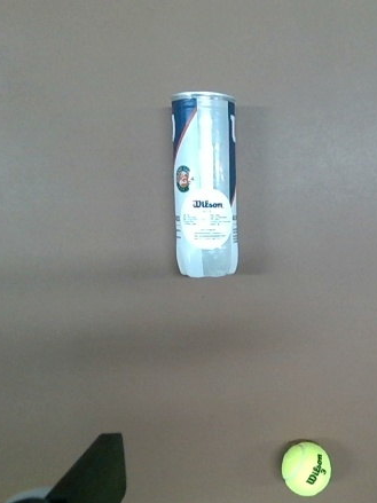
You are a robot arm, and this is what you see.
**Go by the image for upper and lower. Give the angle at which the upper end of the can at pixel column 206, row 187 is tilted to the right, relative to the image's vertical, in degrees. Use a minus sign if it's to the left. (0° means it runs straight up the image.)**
0

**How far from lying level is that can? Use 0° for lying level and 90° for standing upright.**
1°

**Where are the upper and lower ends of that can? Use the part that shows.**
column 206, row 91 and column 206, row 276

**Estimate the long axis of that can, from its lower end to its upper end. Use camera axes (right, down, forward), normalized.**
x=-0.01, y=-0.99, z=-0.12

